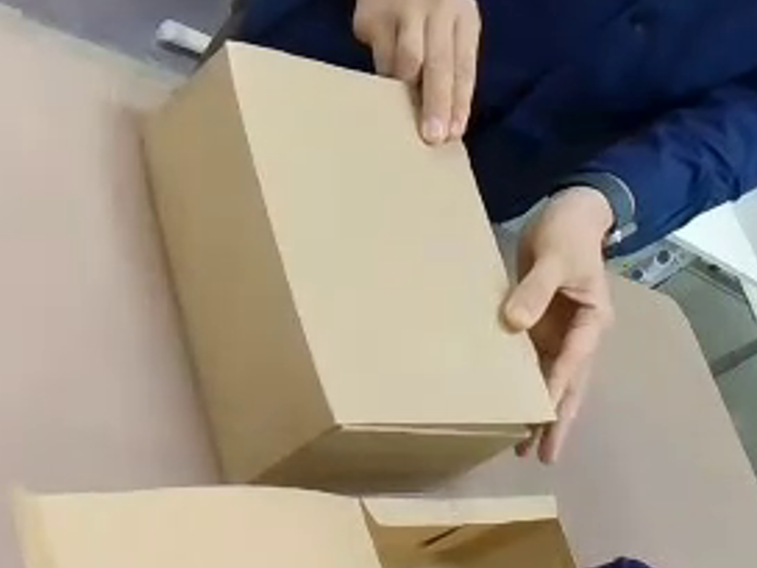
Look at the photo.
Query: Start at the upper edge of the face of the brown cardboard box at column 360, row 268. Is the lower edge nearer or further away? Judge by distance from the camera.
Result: Nearer
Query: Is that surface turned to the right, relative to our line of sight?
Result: Yes
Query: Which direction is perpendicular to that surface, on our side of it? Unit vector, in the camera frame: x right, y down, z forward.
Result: [0.70, -0.49, -0.53]
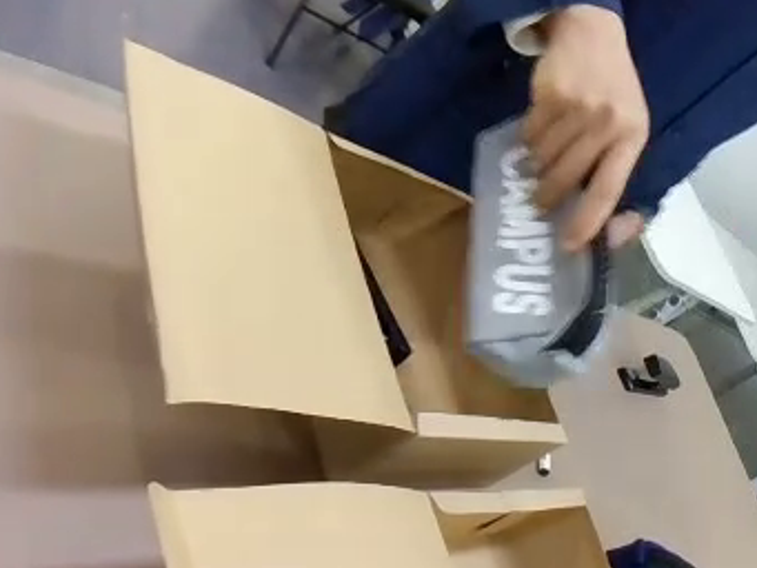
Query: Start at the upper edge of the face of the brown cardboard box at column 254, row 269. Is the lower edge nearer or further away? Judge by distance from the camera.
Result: Nearer
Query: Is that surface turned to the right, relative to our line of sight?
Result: Yes
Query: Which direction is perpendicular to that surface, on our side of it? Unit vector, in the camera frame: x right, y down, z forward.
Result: [0.77, -0.49, -0.42]
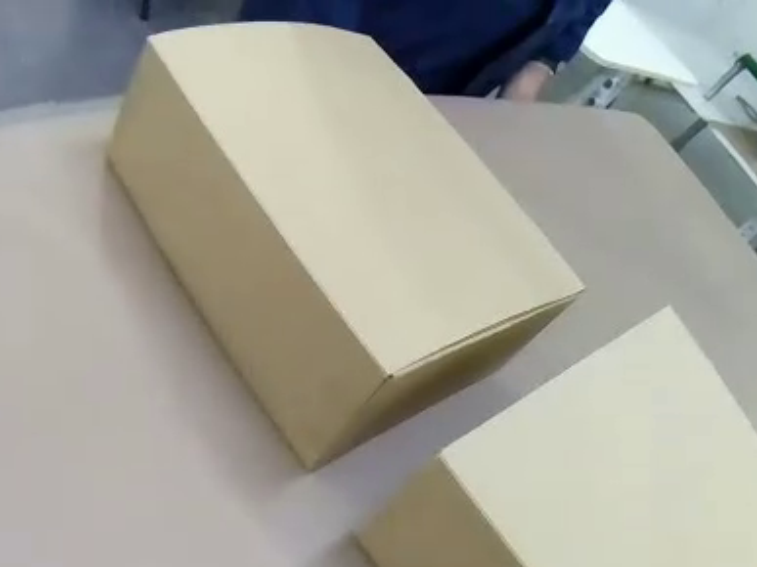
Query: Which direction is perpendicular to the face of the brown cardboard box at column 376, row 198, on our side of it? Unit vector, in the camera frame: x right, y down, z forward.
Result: [0.46, -0.61, -0.65]
